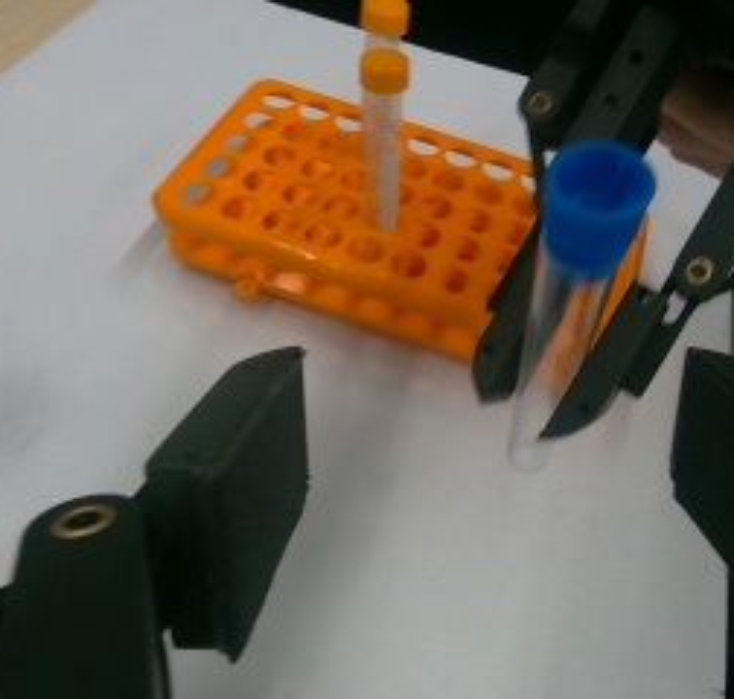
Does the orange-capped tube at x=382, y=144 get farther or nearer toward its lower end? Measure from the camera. Farther
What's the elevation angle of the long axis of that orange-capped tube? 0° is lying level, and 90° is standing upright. 83°
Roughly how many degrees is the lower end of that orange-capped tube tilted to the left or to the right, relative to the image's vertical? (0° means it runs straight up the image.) 0°
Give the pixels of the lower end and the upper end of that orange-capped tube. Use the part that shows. x=383, y=231 and x=382, y=50
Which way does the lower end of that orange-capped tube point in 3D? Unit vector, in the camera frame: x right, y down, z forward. [0.02, 0.64, 0.77]
